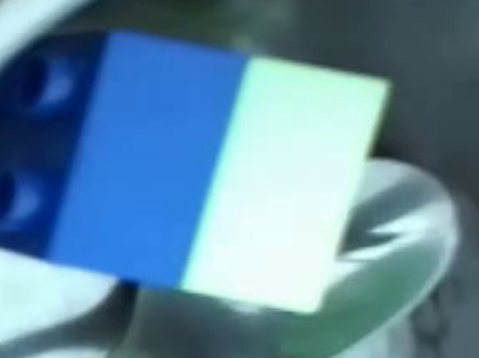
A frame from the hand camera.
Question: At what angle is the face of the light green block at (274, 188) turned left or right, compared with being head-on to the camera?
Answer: 32° right.

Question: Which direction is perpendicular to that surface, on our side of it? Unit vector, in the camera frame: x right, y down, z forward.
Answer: [0.51, 0.11, -0.85]

